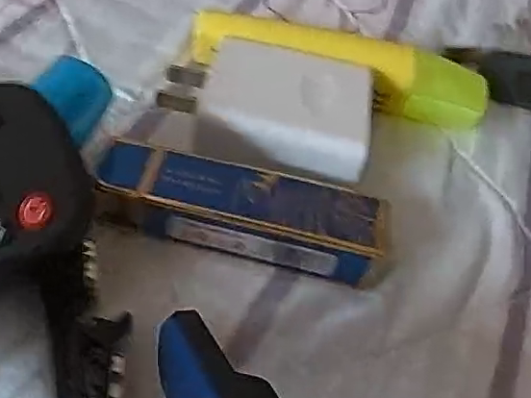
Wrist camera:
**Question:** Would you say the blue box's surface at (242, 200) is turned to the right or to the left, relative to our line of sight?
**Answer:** Right

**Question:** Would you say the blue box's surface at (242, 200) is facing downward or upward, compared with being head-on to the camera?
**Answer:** Up

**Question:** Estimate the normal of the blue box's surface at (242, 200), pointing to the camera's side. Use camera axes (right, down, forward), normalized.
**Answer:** (0.18, -0.65, -0.74)

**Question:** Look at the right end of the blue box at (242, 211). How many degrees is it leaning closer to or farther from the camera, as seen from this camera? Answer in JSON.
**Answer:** {"direction": "none", "degrees": 0}

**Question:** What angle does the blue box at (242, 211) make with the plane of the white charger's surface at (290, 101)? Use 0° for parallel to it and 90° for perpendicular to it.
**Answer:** 1°

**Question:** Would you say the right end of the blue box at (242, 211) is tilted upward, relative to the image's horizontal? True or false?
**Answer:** False

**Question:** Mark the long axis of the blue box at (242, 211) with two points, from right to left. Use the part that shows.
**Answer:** (385, 250) and (97, 173)

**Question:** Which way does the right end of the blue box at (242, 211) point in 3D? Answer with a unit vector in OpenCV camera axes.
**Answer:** (0.97, 0.25, 0.02)

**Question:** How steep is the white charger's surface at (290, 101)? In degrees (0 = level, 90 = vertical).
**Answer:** 2°

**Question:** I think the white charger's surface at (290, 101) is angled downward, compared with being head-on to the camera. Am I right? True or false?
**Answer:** False

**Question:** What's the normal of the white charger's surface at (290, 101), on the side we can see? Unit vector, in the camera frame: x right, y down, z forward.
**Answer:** (0.16, -0.61, -0.78)

